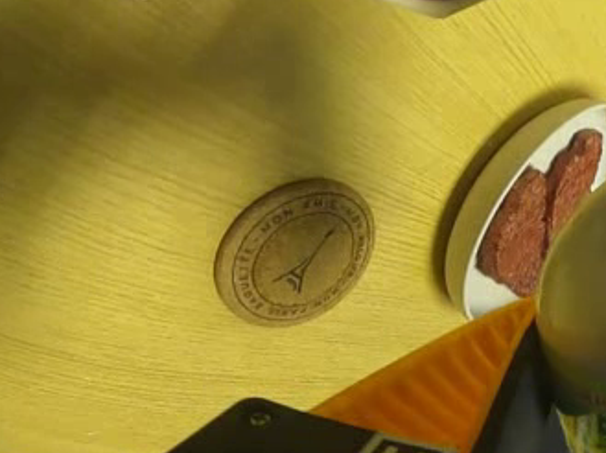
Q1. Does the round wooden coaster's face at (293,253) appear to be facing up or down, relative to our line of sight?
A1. Down.

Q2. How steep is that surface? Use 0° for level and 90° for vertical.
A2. 1 degree.

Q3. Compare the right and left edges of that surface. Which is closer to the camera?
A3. The left edge.

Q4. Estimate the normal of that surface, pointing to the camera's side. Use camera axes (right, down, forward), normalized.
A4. x=0.55, y=0.49, z=-0.68

